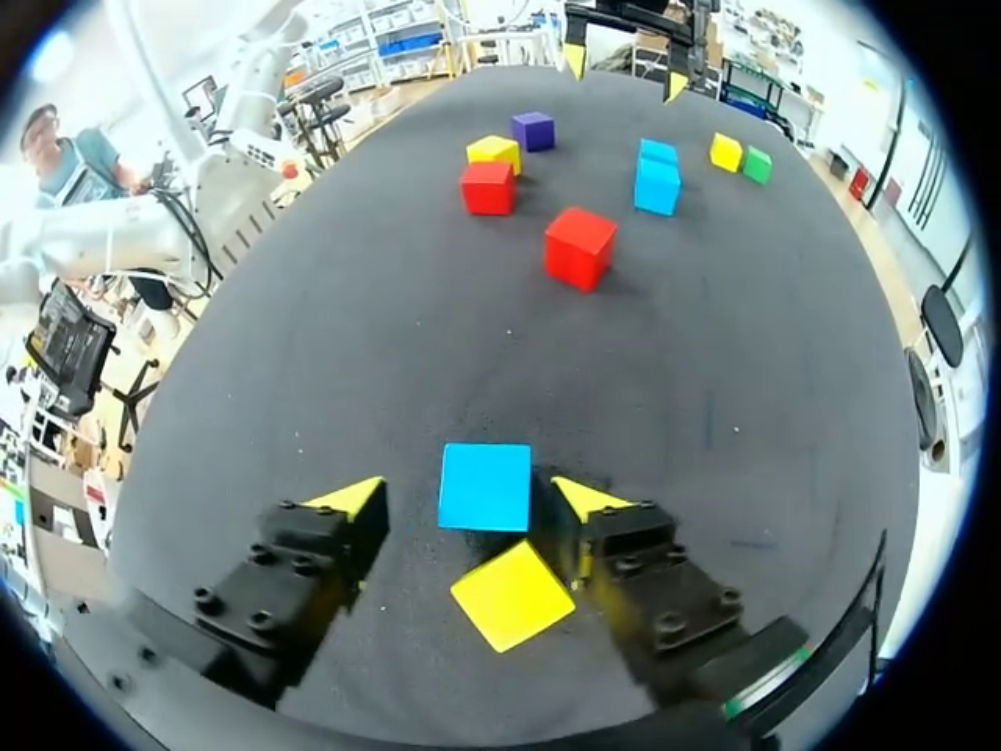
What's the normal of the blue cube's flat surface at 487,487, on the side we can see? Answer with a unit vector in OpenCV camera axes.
[-0.04, -0.49, -0.87]
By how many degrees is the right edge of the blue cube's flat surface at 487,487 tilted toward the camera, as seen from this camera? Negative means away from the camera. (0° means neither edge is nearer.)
4
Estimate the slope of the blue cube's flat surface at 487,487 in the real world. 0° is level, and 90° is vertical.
4 degrees.
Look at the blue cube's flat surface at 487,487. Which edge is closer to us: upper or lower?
Lower.
